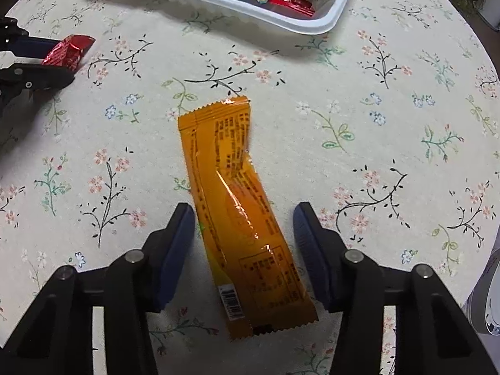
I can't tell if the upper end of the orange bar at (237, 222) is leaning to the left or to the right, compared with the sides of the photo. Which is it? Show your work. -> Ends: upper (204, 104); lower (274, 336)
Result: Left.
